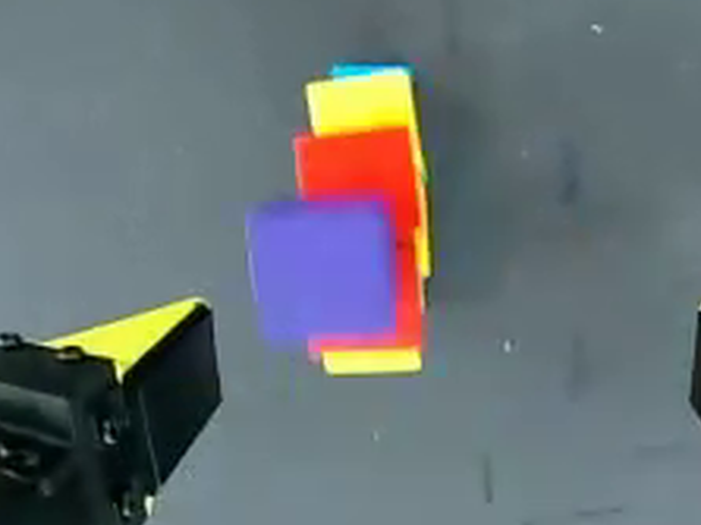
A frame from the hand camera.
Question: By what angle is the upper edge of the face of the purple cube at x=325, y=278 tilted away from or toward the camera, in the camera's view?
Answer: 16 degrees toward

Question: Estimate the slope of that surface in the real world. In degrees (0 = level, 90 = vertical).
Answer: 3 degrees

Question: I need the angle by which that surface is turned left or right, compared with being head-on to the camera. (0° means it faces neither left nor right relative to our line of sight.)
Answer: 10 degrees left

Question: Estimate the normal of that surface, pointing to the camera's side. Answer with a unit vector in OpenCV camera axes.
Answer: [-0.13, 0.26, -0.96]

